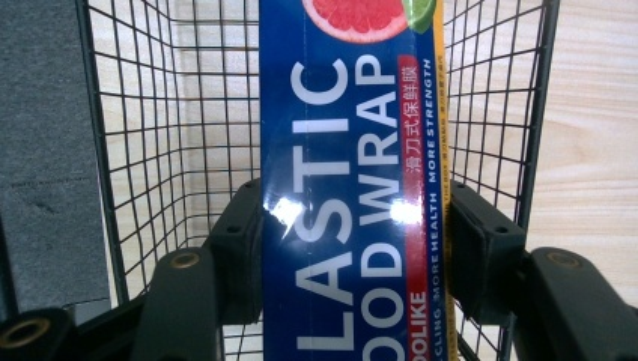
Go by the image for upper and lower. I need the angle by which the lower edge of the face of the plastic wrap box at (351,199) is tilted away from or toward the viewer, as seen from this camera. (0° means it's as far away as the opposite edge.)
3 deg away
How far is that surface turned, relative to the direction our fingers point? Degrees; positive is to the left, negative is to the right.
3
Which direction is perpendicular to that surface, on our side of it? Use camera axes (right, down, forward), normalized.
x=-0.04, y=0.00, z=-1.00
